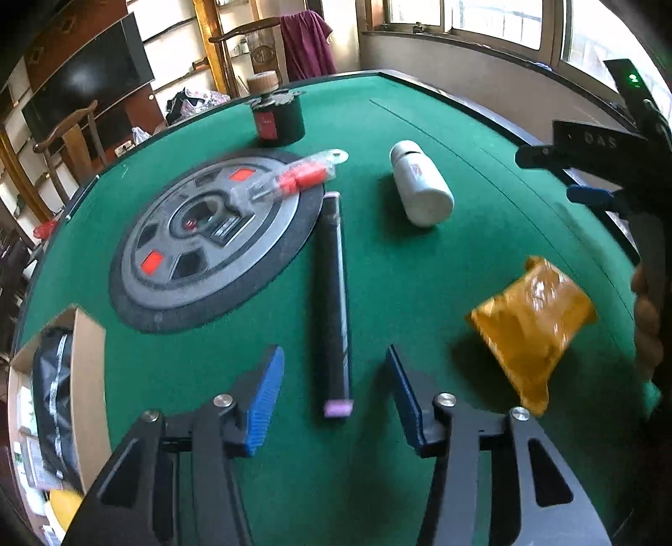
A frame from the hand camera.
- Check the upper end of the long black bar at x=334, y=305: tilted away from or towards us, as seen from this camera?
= Away.
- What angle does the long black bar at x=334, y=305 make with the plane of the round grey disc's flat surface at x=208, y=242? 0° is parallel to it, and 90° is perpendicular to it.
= 1°.
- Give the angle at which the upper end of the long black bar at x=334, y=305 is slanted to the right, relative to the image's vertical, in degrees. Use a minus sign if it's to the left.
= -4
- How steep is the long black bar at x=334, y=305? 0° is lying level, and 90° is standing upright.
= 1°.
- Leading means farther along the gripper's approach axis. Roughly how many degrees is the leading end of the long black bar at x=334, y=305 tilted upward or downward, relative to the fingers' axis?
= 42° up.
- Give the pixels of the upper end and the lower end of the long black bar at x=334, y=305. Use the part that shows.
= x=327, y=192 and x=342, y=418
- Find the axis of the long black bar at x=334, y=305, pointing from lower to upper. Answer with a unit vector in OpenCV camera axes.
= x=-0.06, y=-0.82, z=0.57
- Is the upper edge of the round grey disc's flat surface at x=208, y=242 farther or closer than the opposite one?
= Farther.
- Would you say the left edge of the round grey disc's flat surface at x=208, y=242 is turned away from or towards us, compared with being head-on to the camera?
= Away.
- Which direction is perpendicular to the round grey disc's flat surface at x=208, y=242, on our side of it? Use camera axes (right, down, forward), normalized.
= x=-0.09, y=-0.57, z=-0.82
